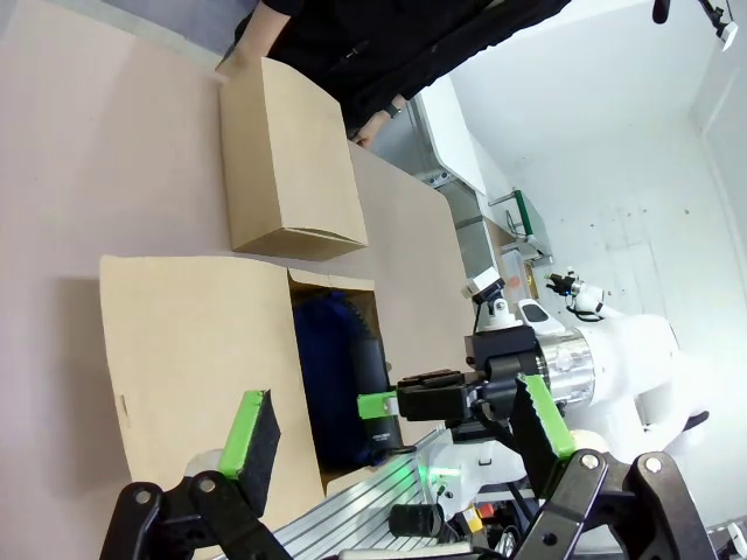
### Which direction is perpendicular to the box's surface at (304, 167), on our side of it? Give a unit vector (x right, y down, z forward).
x=0.83, y=-0.24, z=-0.50

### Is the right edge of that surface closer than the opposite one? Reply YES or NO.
NO

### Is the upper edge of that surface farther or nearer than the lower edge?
farther

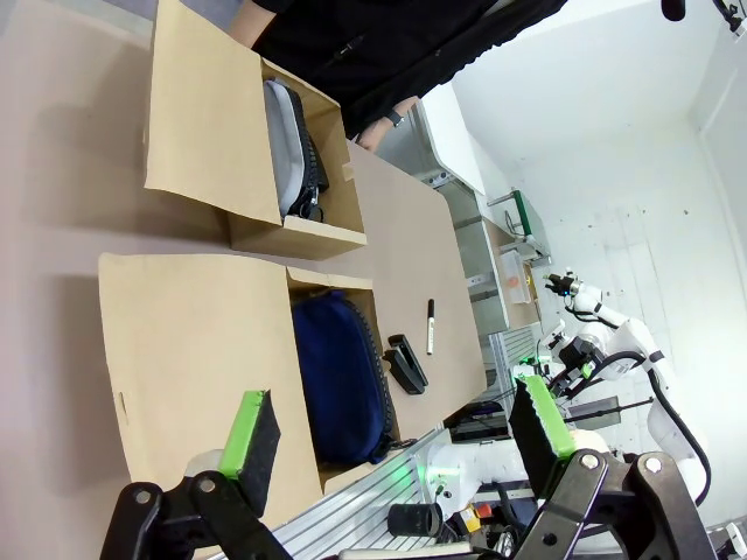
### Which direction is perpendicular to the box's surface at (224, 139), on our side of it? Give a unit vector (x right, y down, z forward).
x=0.91, y=-0.21, z=-0.35

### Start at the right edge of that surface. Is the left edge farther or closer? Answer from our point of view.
closer

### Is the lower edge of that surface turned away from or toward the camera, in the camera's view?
toward

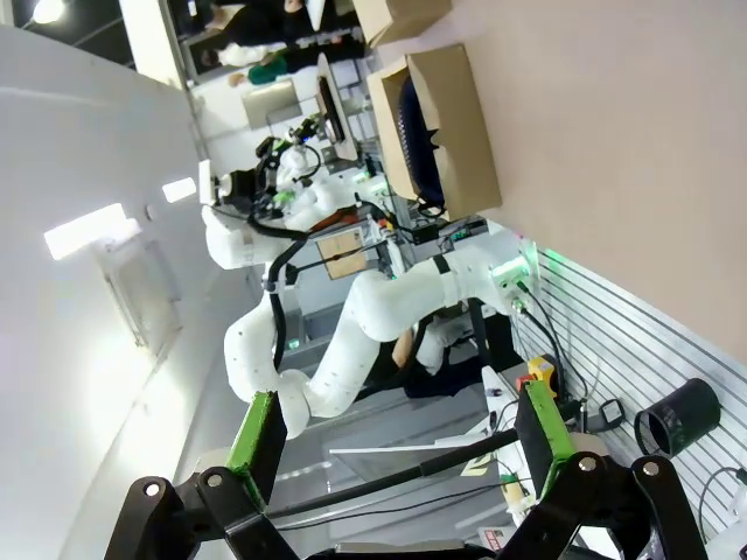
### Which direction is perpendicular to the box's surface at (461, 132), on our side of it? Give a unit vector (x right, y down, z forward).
x=0.21, y=0.34, z=-0.92

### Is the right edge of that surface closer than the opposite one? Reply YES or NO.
NO

